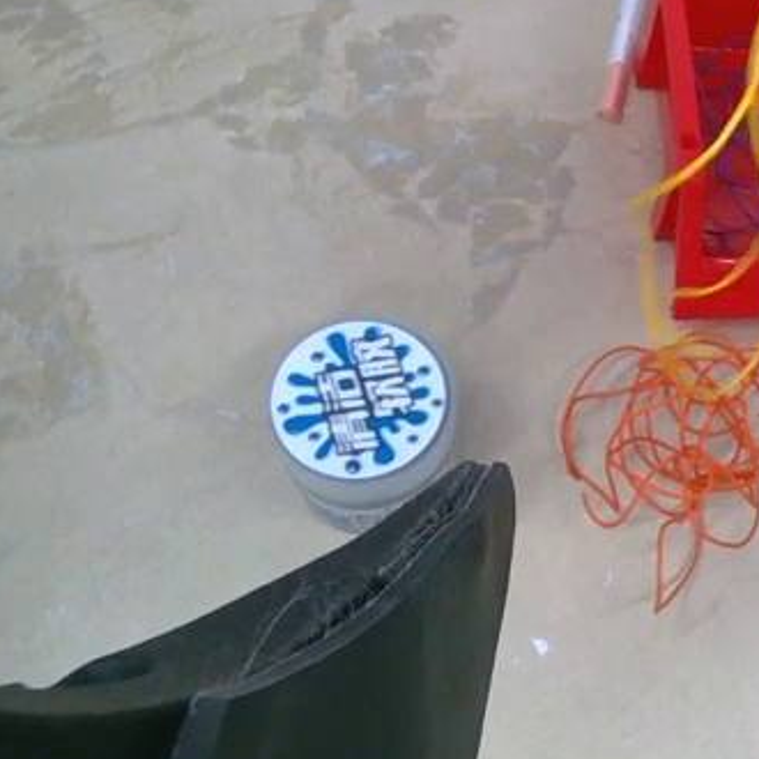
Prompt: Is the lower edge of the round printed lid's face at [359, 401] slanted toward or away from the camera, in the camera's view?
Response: toward

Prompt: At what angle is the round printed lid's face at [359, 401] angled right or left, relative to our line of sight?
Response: 5° left

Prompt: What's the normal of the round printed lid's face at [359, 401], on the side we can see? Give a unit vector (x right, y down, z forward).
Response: x=-0.07, y=-0.36, z=-0.93

